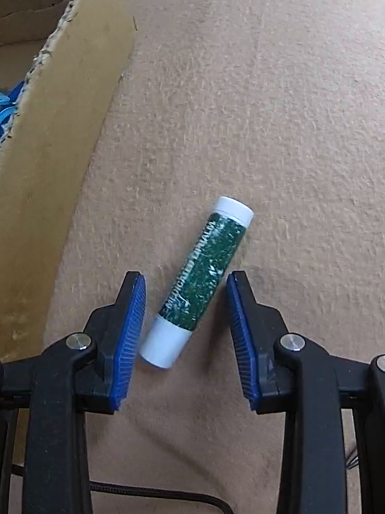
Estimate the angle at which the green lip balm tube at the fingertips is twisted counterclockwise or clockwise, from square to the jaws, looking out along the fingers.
29° clockwise

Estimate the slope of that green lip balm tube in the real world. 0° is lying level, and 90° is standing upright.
0°

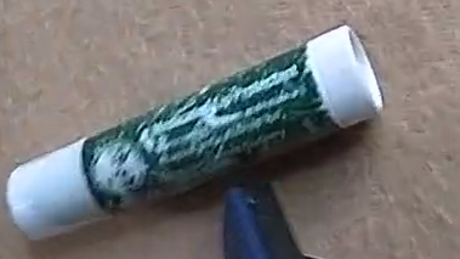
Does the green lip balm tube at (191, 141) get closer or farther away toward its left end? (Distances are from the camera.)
Farther away

